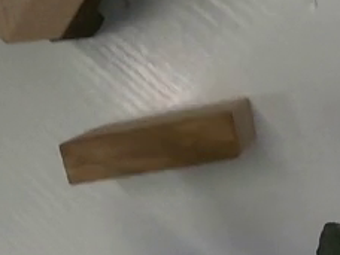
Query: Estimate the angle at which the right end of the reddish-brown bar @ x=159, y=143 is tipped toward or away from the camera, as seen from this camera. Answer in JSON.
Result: {"direction": "toward", "degrees": 19}
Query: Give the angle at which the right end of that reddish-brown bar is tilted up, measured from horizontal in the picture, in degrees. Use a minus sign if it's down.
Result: 11
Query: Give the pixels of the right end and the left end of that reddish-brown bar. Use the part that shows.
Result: x=256, y=124 and x=62, y=163
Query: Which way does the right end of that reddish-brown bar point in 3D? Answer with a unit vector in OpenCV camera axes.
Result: x=0.94, y=-0.19, z=-0.29
